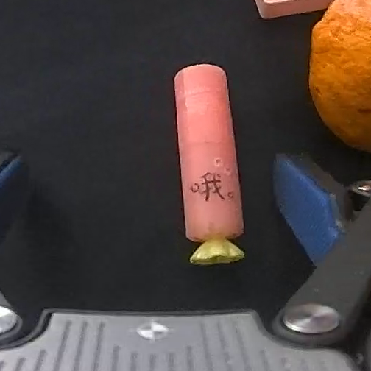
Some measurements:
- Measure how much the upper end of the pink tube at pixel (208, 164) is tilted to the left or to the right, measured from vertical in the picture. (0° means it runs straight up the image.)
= 4 deg left
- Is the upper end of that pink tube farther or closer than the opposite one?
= Farther
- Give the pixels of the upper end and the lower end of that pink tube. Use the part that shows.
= (200, 64) and (215, 263)
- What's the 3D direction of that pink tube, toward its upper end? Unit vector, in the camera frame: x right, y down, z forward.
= (-0.06, -0.97, 0.25)
